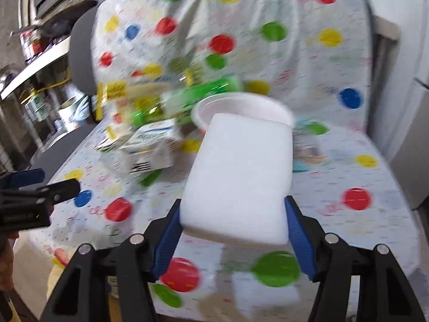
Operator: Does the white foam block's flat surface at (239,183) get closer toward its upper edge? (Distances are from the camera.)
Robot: no
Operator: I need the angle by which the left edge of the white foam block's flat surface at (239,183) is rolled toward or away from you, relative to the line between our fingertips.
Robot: toward by 2°
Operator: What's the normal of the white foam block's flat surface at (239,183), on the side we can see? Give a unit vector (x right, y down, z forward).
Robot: x=-0.03, y=-0.63, z=-0.77
